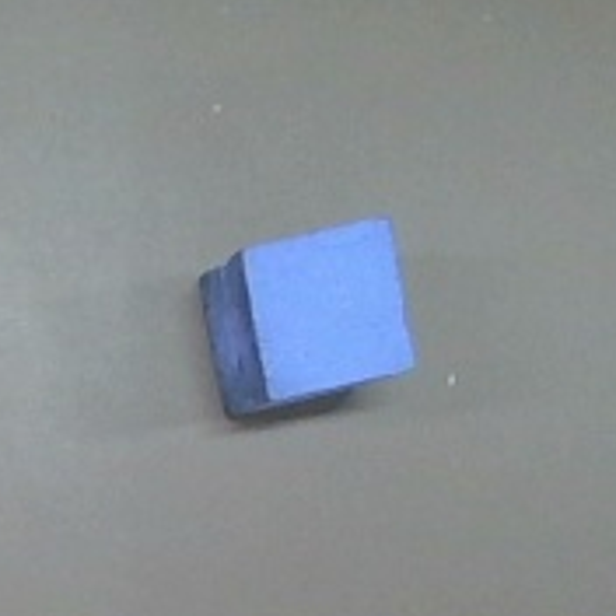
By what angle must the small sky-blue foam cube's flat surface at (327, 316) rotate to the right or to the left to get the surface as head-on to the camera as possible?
Turn it 18° left
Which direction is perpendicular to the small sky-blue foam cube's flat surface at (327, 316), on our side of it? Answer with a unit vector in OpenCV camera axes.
x=0.30, y=-0.13, z=-0.95
